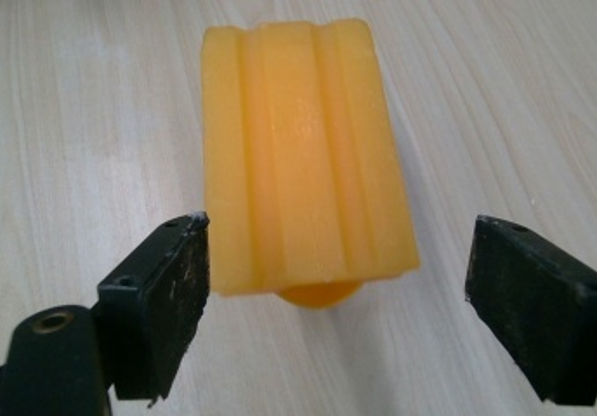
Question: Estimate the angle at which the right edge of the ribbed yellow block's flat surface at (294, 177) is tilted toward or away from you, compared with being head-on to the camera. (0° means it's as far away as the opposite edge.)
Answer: 0 deg.

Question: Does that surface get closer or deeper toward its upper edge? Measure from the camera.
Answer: Deeper.

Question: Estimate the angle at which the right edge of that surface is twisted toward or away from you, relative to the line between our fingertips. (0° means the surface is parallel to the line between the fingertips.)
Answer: 0 deg.

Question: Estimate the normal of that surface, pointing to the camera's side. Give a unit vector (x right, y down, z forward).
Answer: (0.01, -0.31, -0.95)

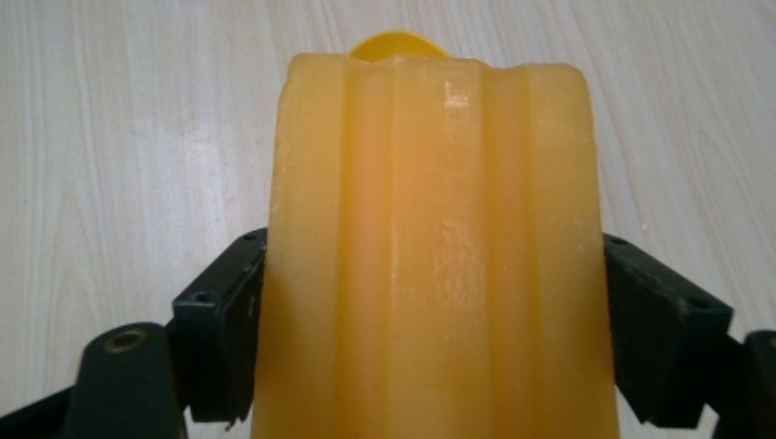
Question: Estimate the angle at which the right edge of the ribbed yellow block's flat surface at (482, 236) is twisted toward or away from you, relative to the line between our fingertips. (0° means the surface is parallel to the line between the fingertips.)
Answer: 1 deg toward me.

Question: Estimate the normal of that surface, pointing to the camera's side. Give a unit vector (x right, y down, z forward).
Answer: (0.00, -0.17, -0.98)

